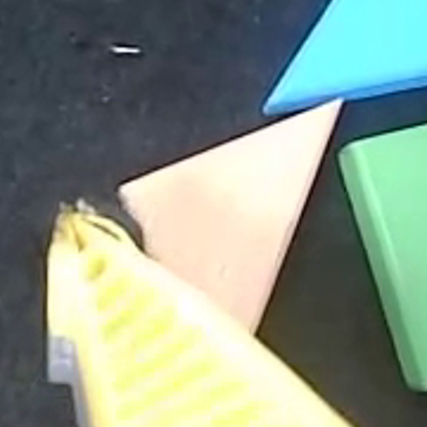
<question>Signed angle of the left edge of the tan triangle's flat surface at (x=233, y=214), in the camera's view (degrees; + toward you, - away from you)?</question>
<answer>5</answer>
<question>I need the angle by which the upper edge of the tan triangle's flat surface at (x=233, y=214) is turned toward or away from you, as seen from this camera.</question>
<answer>7 degrees away from me</answer>
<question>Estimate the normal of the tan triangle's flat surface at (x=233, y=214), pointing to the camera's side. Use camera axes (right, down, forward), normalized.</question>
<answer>x=0.07, y=-0.12, z=-0.99</answer>
